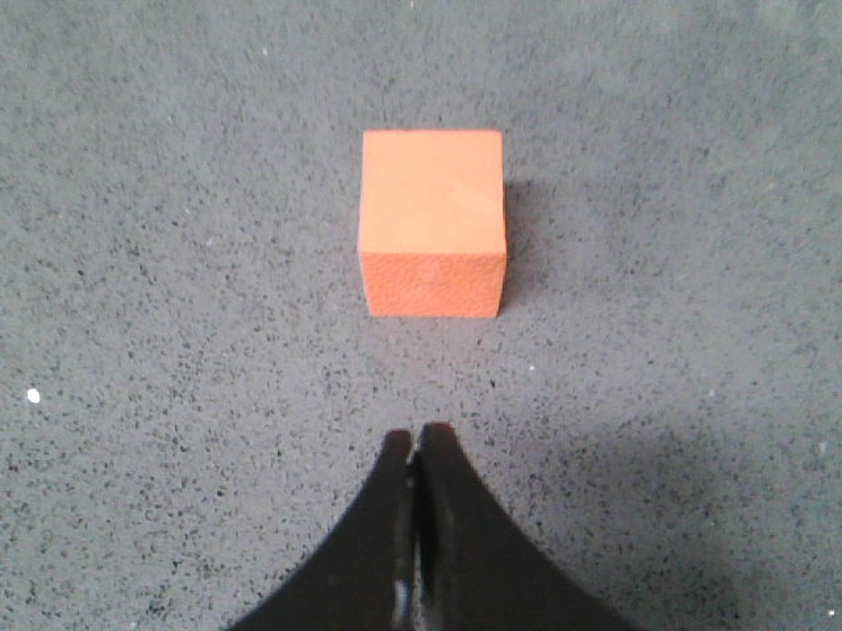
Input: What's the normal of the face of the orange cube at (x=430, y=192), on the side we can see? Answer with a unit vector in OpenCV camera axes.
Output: (0.00, -0.44, -0.90)
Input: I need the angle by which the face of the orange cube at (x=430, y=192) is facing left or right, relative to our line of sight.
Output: right by 1 degree
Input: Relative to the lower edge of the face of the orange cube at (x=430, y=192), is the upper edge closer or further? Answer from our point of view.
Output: further
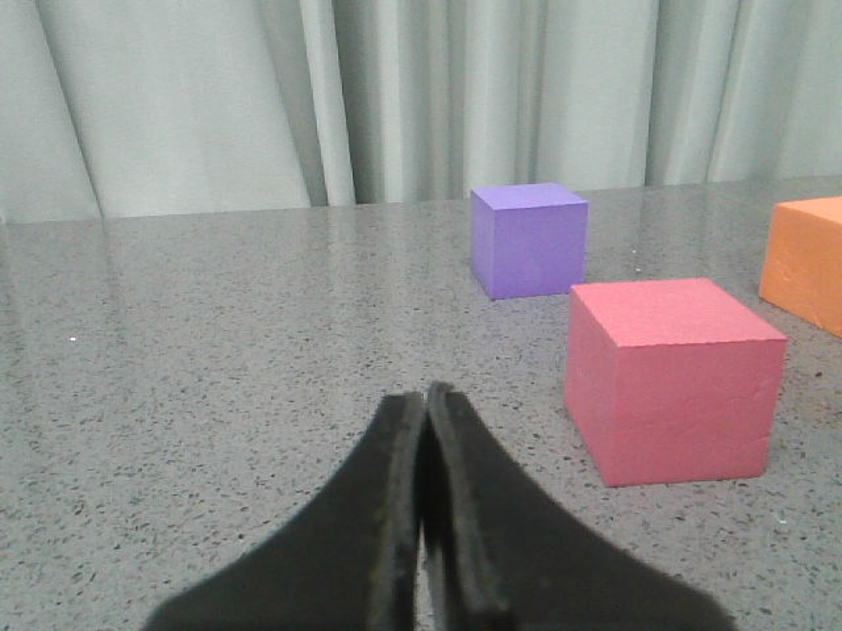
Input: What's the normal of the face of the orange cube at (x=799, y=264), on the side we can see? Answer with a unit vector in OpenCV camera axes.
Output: (-0.97, 0.17, -0.18)
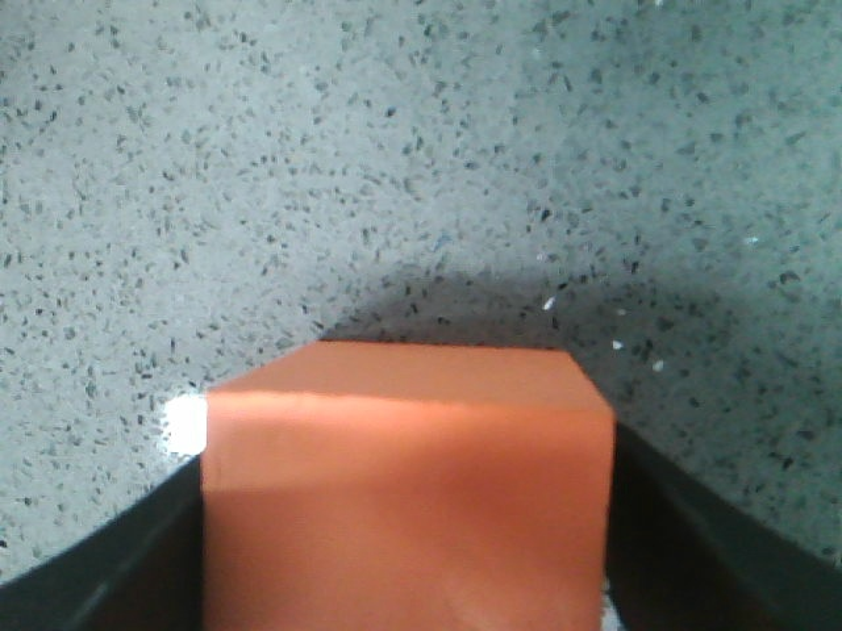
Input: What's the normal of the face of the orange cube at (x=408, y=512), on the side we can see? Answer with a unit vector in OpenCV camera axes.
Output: (-0.07, 0.04, -1.00)
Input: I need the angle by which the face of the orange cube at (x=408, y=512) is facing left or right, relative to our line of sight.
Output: left by 6 degrees
